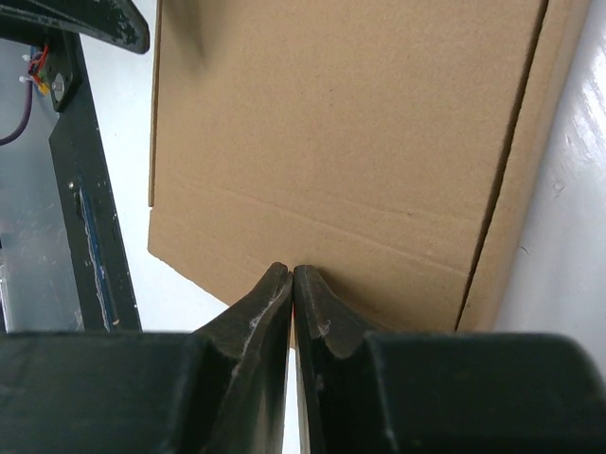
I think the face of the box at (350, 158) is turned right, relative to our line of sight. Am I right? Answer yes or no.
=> No
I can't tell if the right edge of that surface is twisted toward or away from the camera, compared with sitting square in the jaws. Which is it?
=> Toward the camera
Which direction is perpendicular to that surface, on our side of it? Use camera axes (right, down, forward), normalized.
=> (-0.66, 0.08, -0.75)
